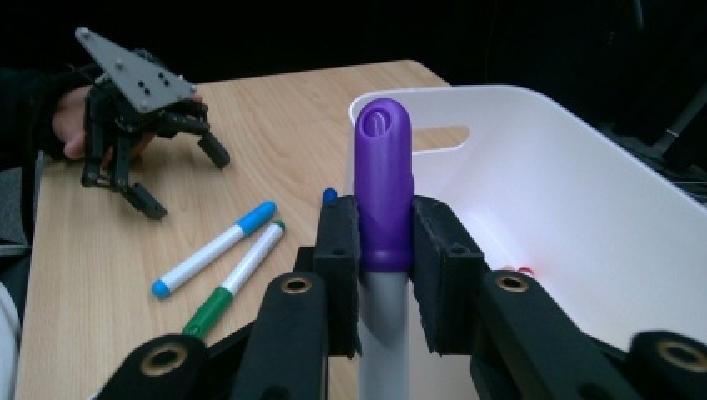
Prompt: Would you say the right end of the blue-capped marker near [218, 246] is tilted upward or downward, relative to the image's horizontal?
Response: Up

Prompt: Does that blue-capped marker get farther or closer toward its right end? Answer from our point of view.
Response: Farther

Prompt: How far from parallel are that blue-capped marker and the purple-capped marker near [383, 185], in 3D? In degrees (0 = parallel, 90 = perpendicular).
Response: 54°

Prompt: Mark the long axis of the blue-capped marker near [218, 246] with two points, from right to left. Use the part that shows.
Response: [275, 204] and [153, 293]

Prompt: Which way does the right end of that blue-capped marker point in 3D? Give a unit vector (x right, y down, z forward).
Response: [0.58, -0.52, 0.62]

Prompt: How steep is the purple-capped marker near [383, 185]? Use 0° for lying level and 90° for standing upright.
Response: 38°

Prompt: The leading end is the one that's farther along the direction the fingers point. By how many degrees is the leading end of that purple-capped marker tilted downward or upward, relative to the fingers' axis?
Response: 64° up

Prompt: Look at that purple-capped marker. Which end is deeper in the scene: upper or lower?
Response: Upper

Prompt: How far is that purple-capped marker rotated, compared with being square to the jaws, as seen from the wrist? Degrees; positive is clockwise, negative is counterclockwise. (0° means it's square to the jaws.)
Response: -1

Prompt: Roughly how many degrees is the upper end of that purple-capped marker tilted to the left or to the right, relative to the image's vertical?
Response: 2° left

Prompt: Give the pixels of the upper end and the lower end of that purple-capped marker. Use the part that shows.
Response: [381, 99] and [386, 270]

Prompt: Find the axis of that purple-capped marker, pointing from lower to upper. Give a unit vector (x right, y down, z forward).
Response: [-0.01, -0.99, 0.14]

